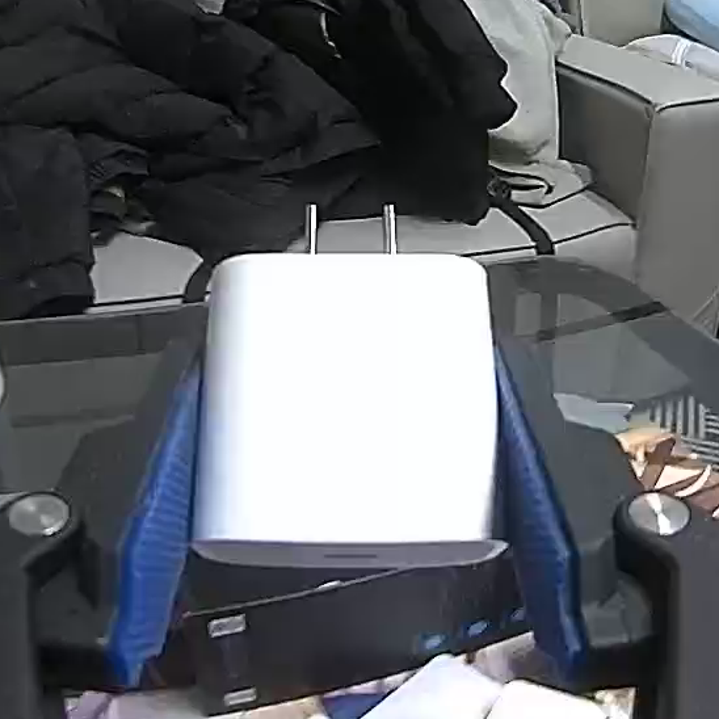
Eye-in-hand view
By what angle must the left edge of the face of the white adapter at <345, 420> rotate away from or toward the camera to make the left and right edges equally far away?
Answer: Turn it toward the camera by 1°.
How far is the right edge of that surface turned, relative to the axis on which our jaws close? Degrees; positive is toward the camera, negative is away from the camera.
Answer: 1
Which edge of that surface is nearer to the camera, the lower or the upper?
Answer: The lower edge.
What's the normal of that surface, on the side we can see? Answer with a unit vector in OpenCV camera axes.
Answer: x=0.00, y=-0.29, z=-0.96
